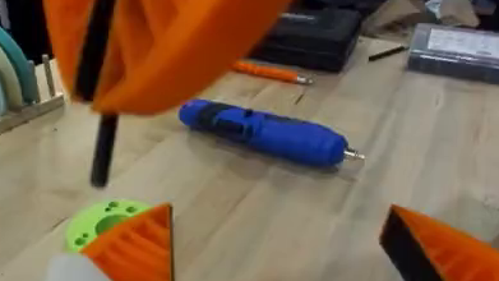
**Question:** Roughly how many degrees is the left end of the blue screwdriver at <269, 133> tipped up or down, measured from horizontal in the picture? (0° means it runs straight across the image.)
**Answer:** 16 deg up

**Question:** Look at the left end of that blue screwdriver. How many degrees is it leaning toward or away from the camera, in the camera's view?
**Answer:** 21 deg away

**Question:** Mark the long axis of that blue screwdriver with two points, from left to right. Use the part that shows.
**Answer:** <180, 107> and <363, 161>

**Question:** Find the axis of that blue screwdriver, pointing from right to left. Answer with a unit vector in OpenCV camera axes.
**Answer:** x=-0.89, y=-0.28, z=0.37

